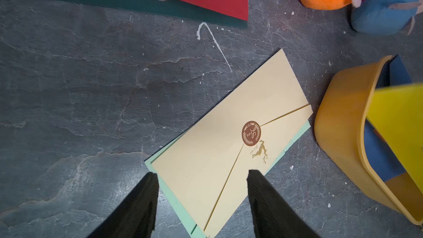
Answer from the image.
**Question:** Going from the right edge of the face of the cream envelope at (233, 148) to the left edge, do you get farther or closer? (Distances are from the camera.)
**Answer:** closer

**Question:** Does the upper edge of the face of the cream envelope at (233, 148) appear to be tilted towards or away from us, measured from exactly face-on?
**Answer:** towards

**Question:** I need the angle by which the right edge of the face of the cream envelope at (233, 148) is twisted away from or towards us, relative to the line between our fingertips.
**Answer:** away by 21 degrees

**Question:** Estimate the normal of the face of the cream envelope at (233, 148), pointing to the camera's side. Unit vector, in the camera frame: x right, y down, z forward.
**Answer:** [0.41, 0.10, -0.90]

